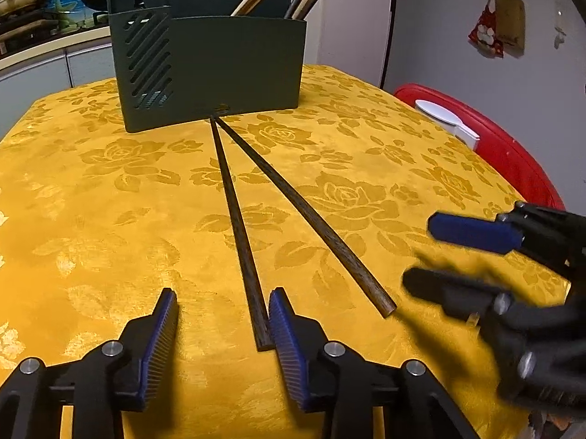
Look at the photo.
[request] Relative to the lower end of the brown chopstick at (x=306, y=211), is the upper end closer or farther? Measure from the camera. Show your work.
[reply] Ends: upper (x=212, y=116); lower (x=391, y=313)
Axis, lower to upper (right, down, forward): [-0.53, -0.62, 0.58]
Result: farther
